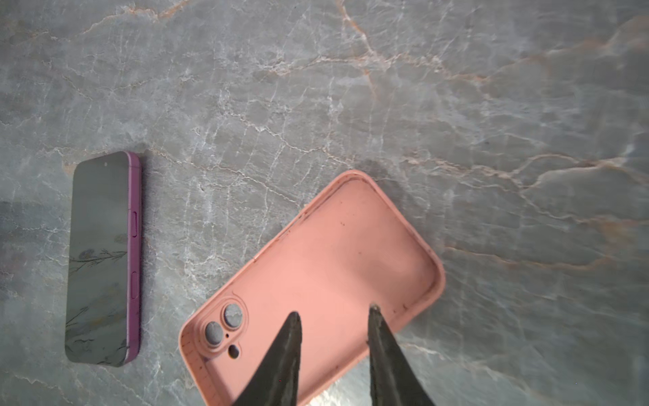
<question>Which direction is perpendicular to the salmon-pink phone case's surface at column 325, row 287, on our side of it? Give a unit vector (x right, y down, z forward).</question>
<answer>(-0.32, -0.09, -0.94)</answer>
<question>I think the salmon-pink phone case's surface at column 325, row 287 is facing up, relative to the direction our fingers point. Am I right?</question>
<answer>Yes.</answer>
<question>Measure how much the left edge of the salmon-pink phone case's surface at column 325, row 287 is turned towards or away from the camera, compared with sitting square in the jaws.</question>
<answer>Away by 17 degrees.</answer>
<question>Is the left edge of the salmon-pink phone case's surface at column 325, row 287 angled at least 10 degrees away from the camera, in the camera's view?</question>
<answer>Yes.</answer>
